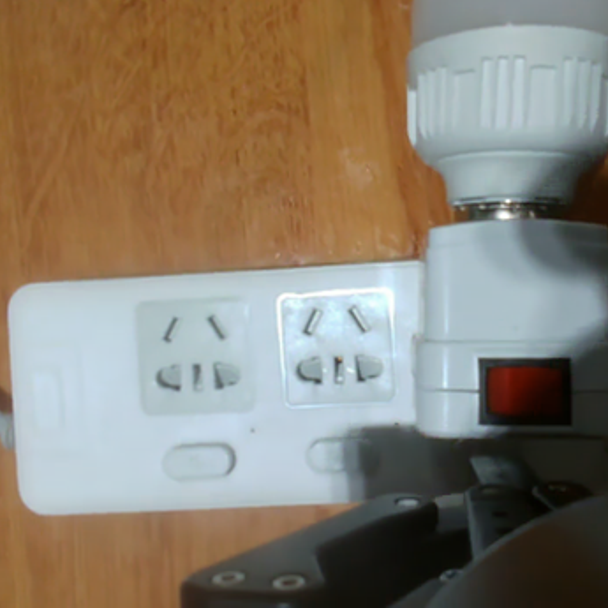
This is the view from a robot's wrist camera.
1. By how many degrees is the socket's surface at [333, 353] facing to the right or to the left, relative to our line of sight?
left by 8°
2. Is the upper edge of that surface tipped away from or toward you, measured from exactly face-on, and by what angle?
toward by 6°
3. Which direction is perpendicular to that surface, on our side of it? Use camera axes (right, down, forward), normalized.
x=-0.17, y=0.05, z=-0.98
